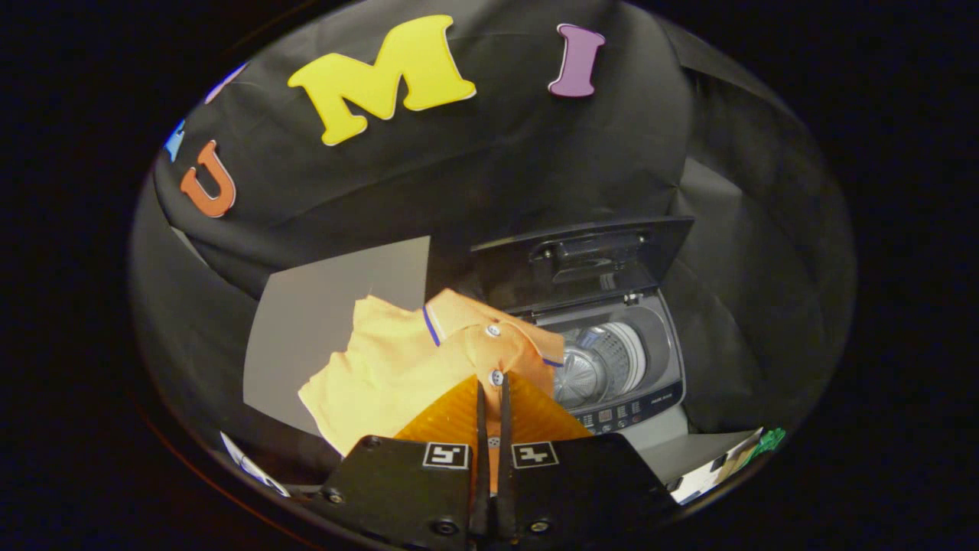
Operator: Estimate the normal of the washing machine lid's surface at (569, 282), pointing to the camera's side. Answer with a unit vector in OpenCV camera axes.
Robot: x=0.09, y=0.77, z=-0.64
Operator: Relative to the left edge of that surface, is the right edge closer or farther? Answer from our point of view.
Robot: Farther
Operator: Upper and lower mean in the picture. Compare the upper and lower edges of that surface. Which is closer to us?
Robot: Upper
